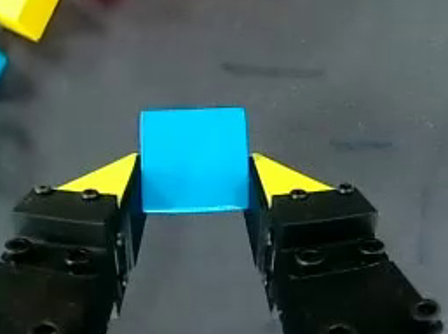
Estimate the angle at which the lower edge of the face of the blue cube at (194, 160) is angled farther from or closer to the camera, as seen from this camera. Closer by 5°.
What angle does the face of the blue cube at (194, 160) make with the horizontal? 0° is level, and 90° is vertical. 6°.
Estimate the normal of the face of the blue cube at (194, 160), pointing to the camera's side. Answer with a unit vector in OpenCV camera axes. (0.09, -0.07, -0.99)
